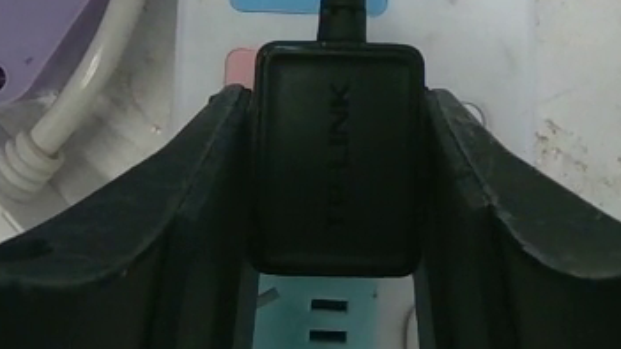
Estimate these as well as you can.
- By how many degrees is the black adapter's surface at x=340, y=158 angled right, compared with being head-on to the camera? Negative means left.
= -1
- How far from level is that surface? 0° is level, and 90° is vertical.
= 11 degrees
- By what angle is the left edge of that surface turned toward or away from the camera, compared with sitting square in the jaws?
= 0 degrees
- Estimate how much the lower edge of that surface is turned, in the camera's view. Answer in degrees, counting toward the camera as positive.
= 5
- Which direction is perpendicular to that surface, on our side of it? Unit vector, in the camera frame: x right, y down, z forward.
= x=-0.05, y=-0.07, z=-1.00
